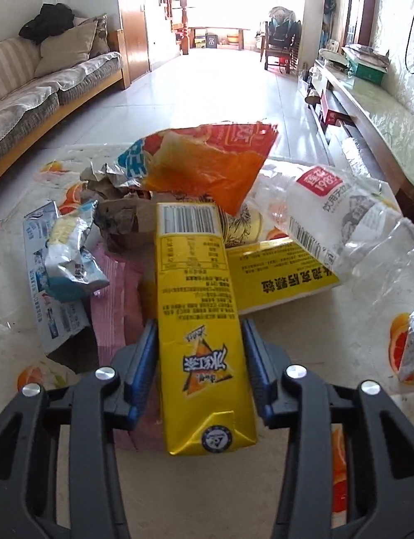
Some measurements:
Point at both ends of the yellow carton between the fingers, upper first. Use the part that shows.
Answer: (186, 201) and (210, 453)
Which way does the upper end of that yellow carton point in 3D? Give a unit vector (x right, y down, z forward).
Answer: x=-0.11, y=-0.87, z=0.49
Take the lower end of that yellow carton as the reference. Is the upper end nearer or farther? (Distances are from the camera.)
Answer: farther
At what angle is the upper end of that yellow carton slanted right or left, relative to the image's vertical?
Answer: 5° left
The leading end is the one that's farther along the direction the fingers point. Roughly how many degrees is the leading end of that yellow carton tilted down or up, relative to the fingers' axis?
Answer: 43° up
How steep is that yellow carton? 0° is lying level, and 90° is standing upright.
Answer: 3°
